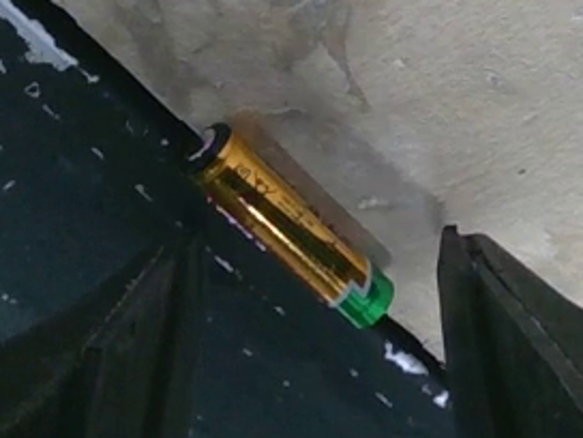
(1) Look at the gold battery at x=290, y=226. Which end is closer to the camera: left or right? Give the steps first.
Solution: Ends: left x=200, y=140; right x=382, y=314
Axis, right to left (right, down, forward): x=-0.67, y=-0.64, z=-0.38
Result: Left
